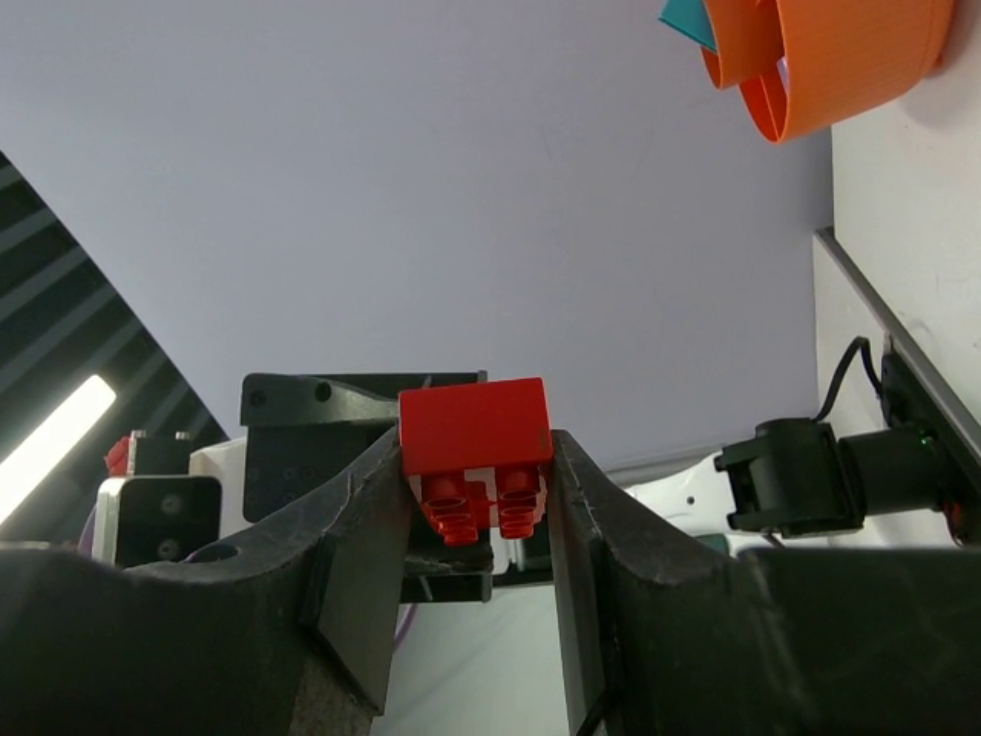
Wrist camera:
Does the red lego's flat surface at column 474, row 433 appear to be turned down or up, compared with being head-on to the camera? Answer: Up
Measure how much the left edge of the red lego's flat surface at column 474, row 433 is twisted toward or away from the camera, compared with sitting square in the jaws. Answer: Away by 1°
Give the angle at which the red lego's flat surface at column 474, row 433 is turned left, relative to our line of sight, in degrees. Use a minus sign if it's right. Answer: 4
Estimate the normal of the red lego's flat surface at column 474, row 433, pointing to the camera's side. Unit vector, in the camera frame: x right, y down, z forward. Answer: [-0.05, -0.43, -0.90]
